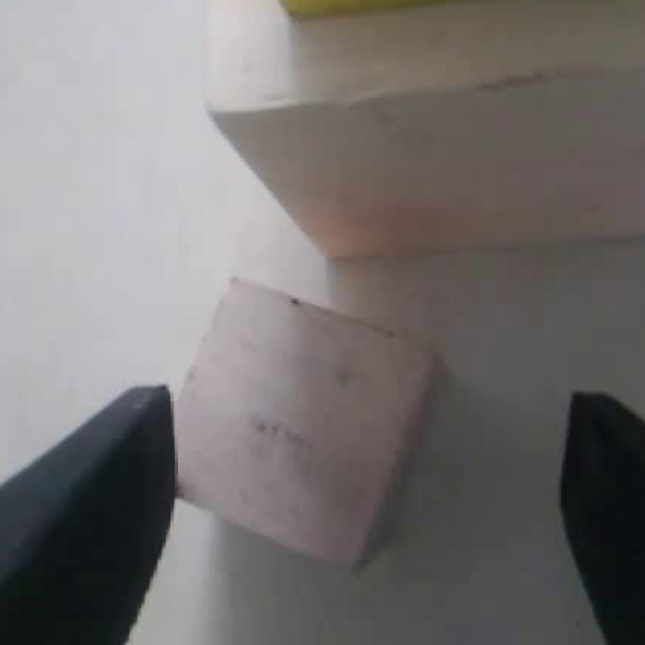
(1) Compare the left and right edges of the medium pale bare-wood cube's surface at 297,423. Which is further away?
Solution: The left edge.
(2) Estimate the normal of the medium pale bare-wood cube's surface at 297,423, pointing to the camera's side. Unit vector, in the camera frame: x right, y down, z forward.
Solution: (-0.20, -0.17, -0.97)
